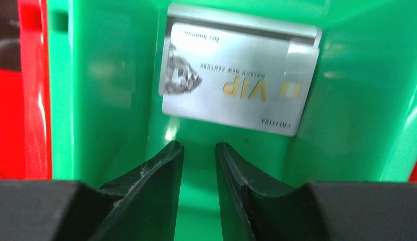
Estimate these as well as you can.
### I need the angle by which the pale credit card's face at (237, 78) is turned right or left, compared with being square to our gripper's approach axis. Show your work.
Normal (right, down, forward): [-0.05, 0.27, -0.96]
Fingers: [-0.01, -0.77, 0.64]
Result: left by 6 deg

